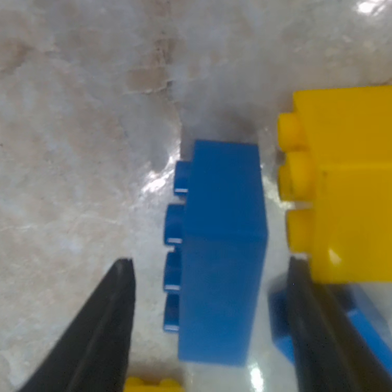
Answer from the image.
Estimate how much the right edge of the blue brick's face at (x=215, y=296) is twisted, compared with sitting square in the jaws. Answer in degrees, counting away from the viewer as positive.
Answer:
-4
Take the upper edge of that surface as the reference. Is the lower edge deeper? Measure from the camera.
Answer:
Yes.
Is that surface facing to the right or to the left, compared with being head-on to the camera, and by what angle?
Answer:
4° left.
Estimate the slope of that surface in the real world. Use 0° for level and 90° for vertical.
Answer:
1°.
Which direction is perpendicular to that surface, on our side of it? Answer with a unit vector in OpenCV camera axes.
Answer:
x=-0.09, y=0.67, z=-0.74
